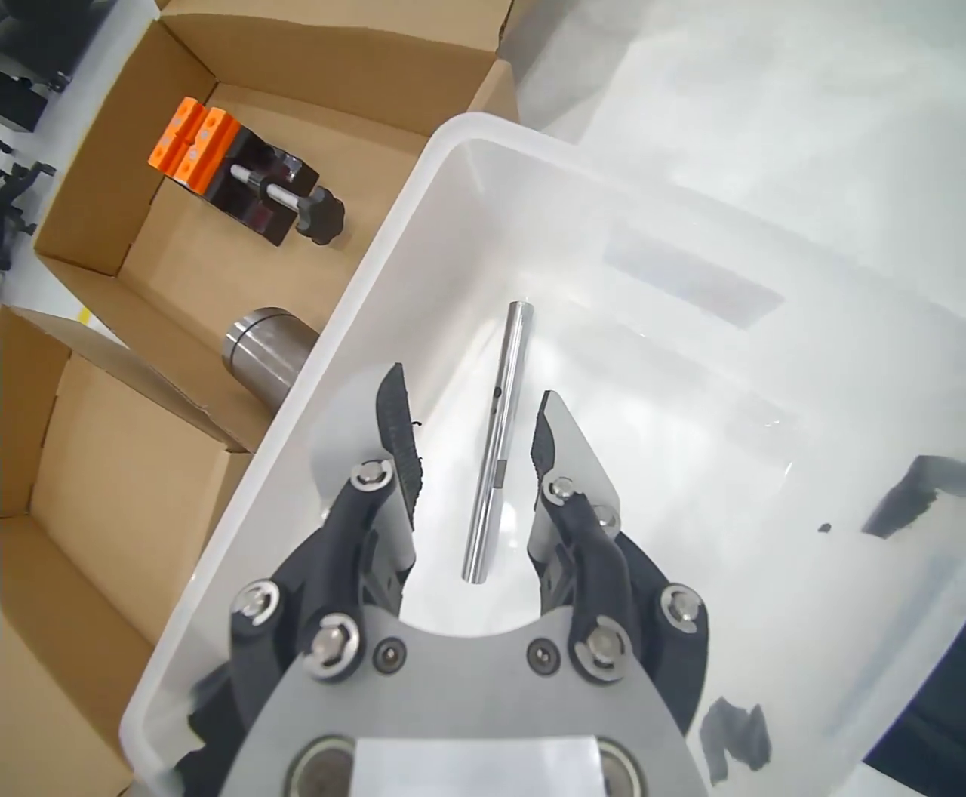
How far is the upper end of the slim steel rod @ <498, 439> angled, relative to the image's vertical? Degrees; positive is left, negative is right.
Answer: -9
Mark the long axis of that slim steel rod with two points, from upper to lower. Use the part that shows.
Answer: <520, 301> and <475, 584>
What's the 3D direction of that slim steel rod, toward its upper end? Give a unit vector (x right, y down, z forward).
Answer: (0.16, -0.99, 0.02)
